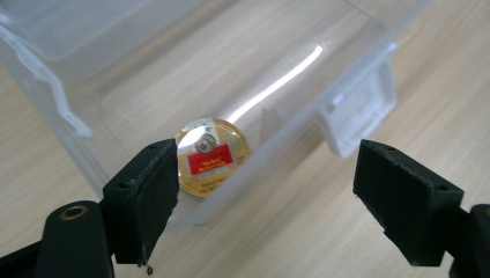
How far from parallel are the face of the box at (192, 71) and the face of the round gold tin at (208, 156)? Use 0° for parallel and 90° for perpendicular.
3 deg.
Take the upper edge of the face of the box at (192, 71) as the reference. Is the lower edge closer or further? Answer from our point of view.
Closer.
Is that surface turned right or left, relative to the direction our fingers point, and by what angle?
Left by 1 deg.
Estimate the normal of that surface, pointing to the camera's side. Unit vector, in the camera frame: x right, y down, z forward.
[-0.02, -0.33, -0.94]
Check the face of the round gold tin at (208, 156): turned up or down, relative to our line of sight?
Up.
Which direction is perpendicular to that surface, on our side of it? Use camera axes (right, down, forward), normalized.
[0.02, -0.32, -0.95]
